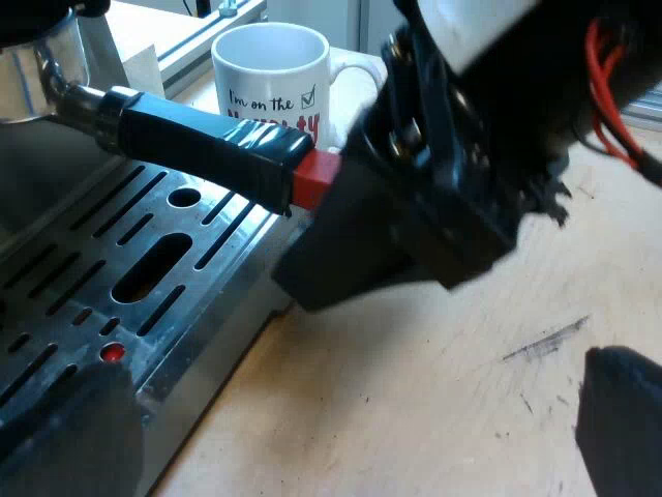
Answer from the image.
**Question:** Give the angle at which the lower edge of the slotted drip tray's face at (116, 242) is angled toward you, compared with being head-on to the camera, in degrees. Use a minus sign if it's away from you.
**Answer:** 51

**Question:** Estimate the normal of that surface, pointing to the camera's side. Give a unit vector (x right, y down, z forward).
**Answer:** [0.00, -0.75, -0.66]

